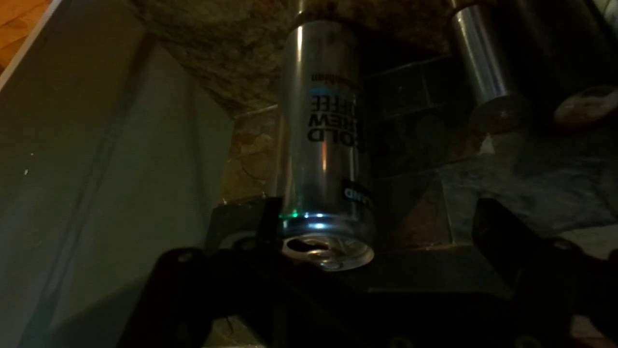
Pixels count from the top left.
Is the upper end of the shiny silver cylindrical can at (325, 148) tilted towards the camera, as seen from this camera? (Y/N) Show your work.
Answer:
Ends: upper (318, 20); lower (332, 270)
Axis, lower to upper (right, down, forward): x=-0.02, y=-0.86, z=0.51
Result: N
